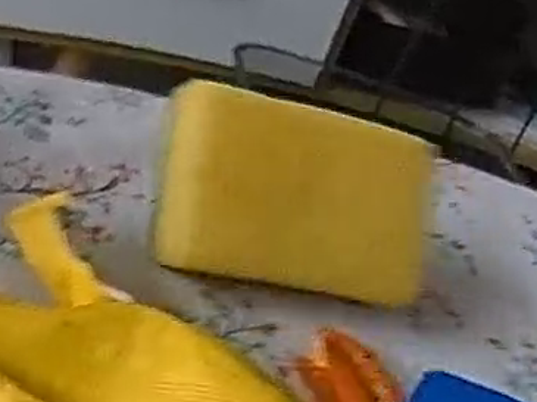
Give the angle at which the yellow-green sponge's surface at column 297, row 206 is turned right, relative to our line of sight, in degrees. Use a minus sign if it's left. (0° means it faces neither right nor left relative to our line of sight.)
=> 21
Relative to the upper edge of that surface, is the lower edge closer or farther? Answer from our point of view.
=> farther
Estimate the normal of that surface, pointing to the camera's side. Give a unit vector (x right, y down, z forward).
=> x=0.33, y=0.20, z=-0.92
